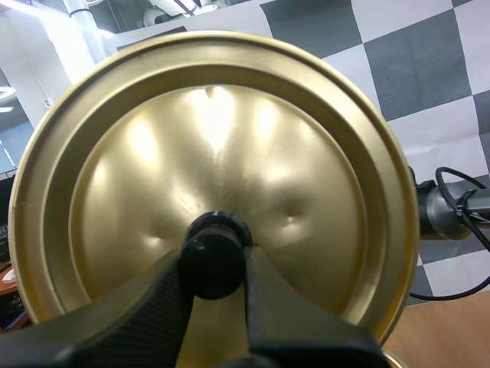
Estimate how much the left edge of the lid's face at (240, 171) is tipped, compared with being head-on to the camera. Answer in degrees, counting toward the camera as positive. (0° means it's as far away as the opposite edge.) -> -3
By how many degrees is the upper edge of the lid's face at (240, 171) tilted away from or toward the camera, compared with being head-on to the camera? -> 0 degrees.
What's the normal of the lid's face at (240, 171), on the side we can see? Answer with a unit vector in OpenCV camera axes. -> x=-0.03, y=0.04, z=-1.00
